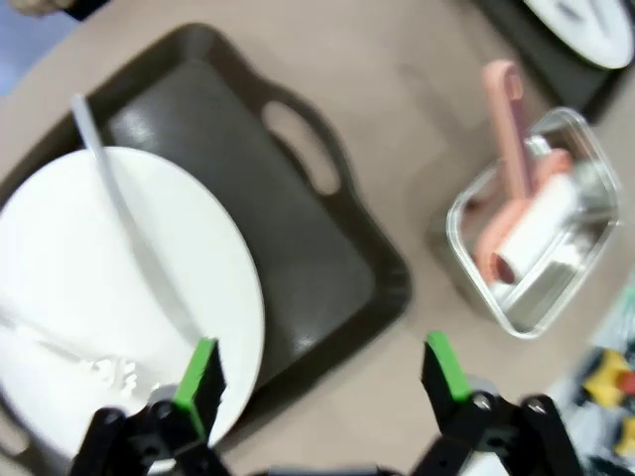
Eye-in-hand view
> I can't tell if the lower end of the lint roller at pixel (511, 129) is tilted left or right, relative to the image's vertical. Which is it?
Right
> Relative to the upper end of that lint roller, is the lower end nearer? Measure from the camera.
No
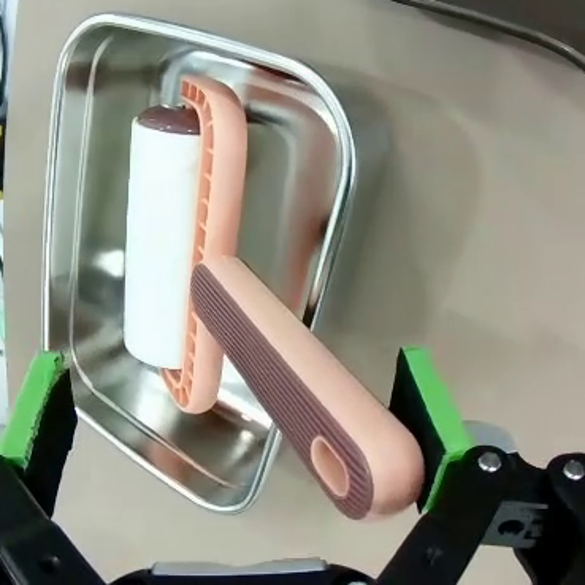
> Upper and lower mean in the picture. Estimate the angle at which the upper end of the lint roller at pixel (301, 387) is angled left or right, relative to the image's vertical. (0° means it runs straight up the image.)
Left by 38°
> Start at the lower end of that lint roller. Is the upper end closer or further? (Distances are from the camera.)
Further
